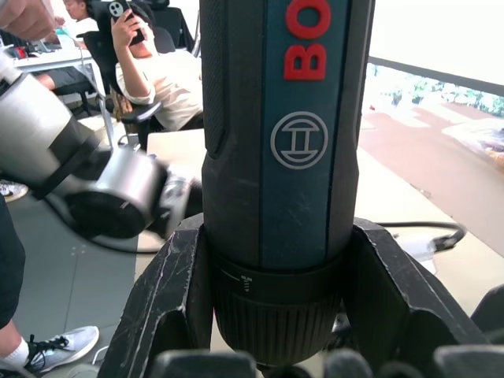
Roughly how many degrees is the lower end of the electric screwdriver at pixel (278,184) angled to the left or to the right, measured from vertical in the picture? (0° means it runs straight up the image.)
to the left by 2°
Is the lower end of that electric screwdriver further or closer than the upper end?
further
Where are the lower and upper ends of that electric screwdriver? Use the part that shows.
(270,365) and (286,0)
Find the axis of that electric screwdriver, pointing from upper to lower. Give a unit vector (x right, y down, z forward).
[-0.01, 0.94, 0.33]
